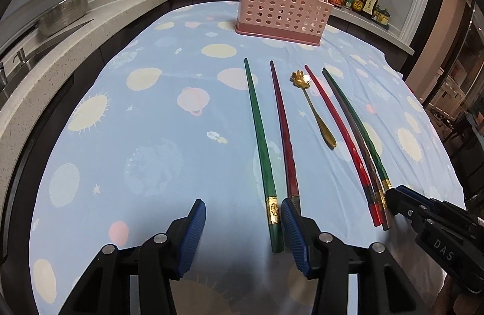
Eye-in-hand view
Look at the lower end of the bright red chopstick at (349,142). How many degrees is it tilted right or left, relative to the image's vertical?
Right by 25 degrees.
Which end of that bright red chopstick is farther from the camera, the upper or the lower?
The upper end.
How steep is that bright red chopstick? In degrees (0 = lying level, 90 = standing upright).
0 degrees.
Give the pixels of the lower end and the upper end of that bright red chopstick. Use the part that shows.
(379,225) and (304,65)
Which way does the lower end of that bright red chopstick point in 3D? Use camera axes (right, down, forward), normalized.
x=0.11, y=0.84, z=-0.52
